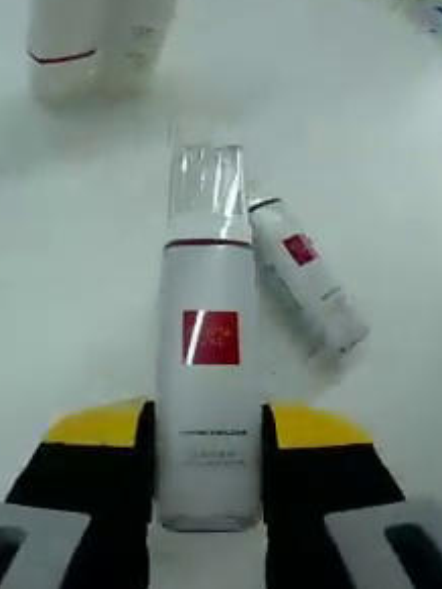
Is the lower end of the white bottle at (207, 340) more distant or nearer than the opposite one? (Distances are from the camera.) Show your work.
Ends: lower (209, 531); upper (205, 146)
Axis, upper to lower (right, down, forward): (0.03, 0.91, -0.40)
Result: Nearer
